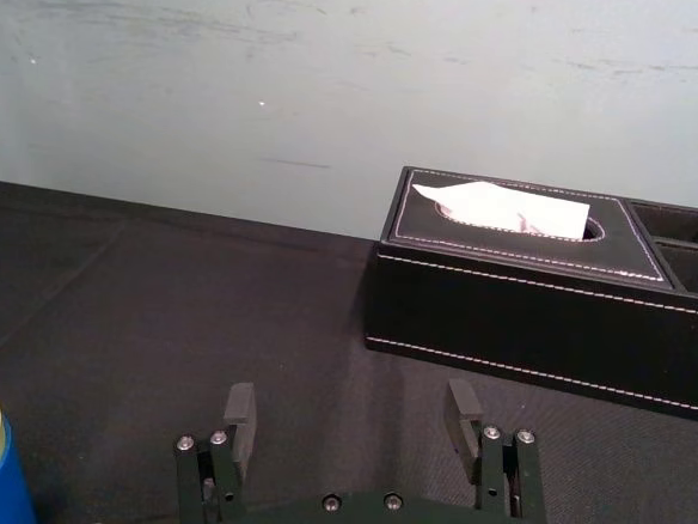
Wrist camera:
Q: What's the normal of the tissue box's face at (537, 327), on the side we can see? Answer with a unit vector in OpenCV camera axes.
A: (-0.22, 0.56, -0.80)
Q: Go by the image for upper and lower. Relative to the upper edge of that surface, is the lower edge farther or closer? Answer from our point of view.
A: Farther
